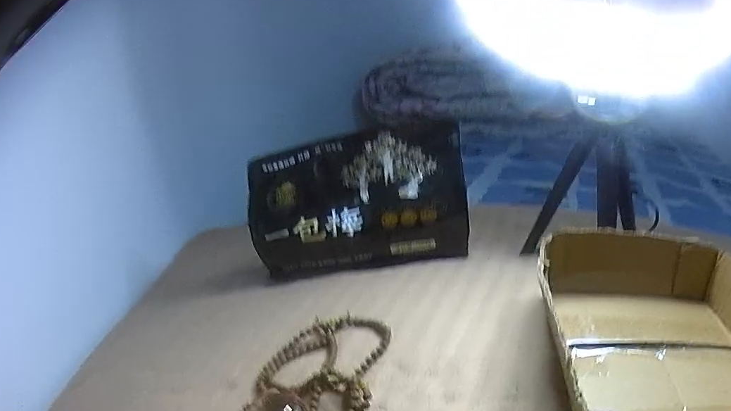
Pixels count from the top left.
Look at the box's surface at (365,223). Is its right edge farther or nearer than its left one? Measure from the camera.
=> Nearer.
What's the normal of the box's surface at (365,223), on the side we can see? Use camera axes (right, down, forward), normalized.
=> (-0.25, -0.06, -0.97)
